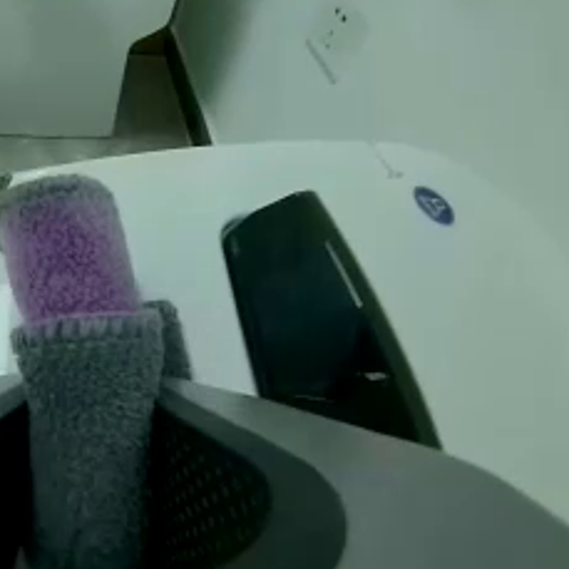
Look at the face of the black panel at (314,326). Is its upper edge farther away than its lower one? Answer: yes
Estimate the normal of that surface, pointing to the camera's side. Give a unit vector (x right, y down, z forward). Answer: (-0.09, -0.25, -0.96)
